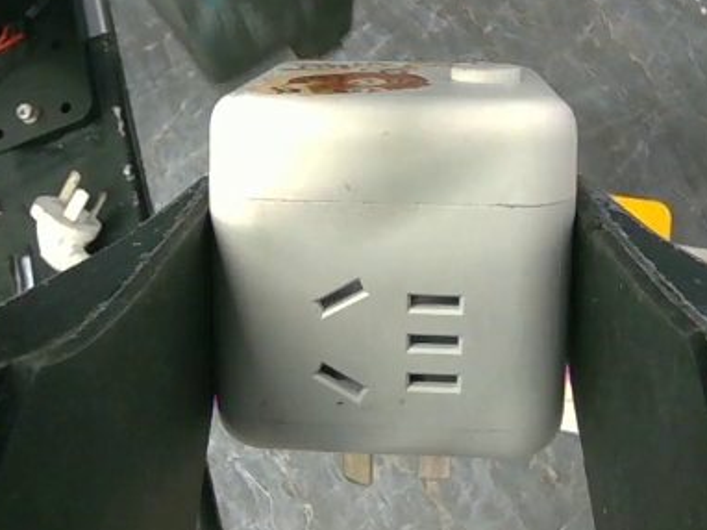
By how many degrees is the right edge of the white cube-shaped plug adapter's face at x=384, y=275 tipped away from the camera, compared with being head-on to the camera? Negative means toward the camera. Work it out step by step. Normal (right, down, forward): [-0.12, 0.27, -0.96]
Result: -5
